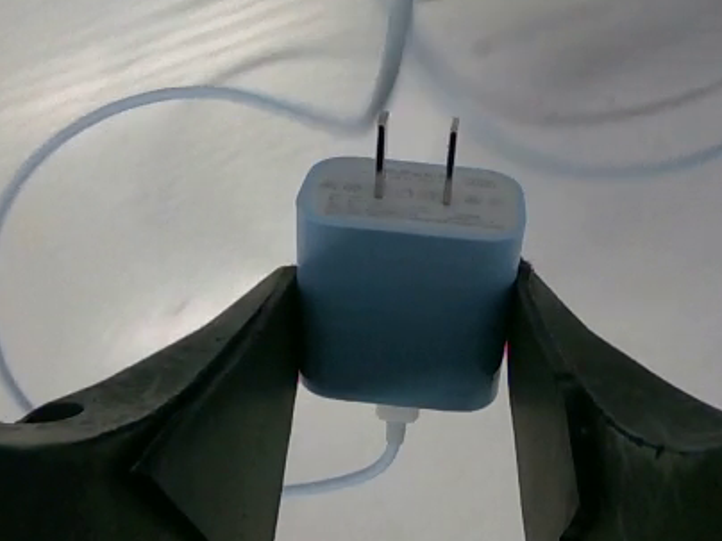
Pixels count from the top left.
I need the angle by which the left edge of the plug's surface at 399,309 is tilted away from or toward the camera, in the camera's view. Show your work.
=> Normal (right, down, forward): x=-0.12, y=0.51, z=-0.85
Result: away by 5°
